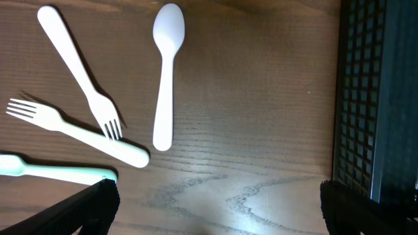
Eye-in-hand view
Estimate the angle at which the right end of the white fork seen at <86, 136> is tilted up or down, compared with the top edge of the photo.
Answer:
down by 24°
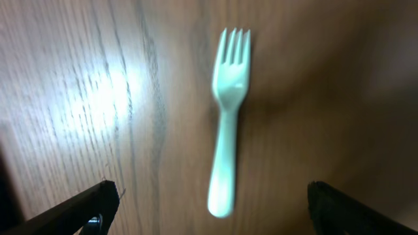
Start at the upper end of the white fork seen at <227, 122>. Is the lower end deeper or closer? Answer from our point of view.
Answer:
deeper
